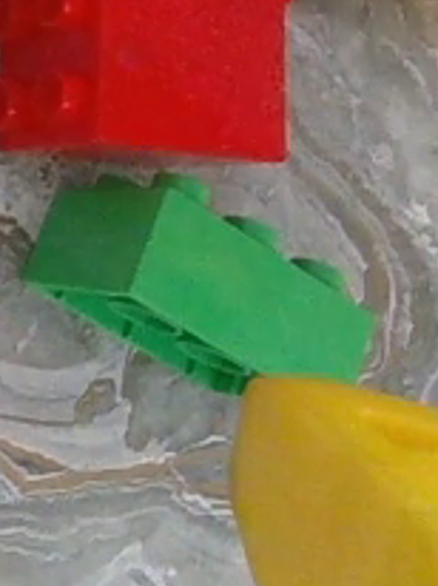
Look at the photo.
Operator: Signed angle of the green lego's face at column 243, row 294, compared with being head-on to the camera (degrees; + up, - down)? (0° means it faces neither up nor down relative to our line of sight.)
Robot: -7
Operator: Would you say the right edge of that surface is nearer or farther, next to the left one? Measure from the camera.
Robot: Farther
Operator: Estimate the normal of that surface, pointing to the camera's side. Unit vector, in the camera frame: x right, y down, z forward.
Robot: [0.64, 0.09, -0.76]
